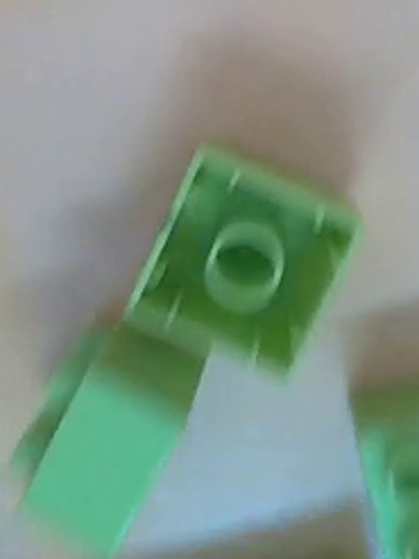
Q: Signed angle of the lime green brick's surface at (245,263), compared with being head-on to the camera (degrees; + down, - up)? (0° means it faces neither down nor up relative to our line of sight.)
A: 18
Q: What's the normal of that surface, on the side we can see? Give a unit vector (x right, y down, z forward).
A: [-0.10, 0.32, -0.94]
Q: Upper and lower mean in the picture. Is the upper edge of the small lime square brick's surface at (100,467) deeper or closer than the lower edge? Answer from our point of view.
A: closer
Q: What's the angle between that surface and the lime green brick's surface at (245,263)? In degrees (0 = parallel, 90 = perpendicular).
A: 3°
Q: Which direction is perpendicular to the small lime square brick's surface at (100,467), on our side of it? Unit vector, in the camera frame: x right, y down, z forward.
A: [-0.12, 0.28, -0.95]
